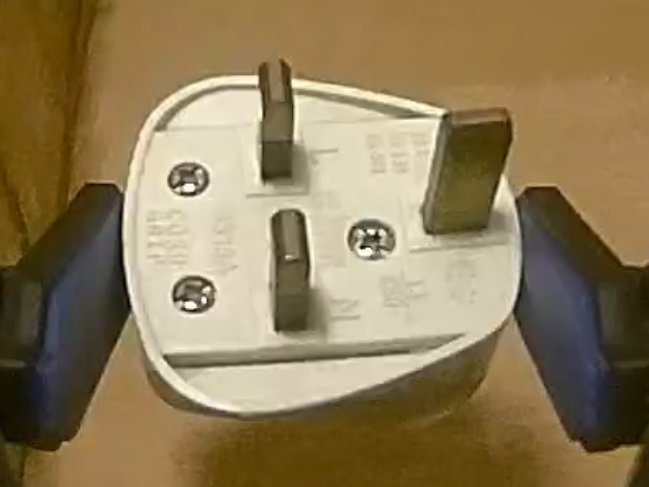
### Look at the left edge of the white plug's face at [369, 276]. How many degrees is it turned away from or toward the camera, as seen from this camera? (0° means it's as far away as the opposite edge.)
0 degrees

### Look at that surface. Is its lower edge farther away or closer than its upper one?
Closer

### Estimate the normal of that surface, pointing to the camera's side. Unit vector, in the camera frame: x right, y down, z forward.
[-0.03, -0.38, -0.92]

